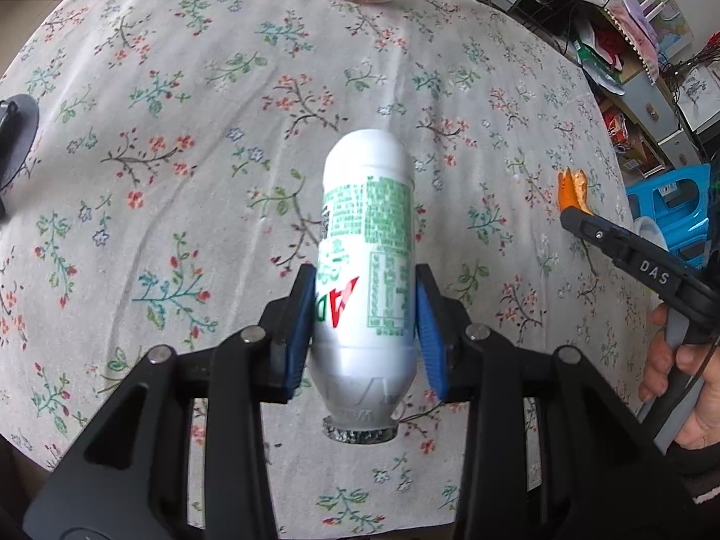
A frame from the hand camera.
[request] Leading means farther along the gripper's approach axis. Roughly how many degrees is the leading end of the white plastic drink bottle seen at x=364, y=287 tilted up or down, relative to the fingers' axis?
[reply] up by 48°
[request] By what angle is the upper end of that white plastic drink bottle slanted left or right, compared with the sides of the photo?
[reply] right by 1°
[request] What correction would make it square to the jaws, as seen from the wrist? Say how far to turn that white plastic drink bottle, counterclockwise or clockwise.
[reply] turn it counterclockwise by 2°
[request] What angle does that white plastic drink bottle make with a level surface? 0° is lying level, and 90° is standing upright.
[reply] 2°
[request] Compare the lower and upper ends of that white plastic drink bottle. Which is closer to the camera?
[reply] lower
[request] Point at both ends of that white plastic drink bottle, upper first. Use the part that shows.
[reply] x=367, y=129 and x=360, y=443
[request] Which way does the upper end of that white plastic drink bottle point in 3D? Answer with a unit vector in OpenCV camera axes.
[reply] (0.03, -0.98, 0.22)
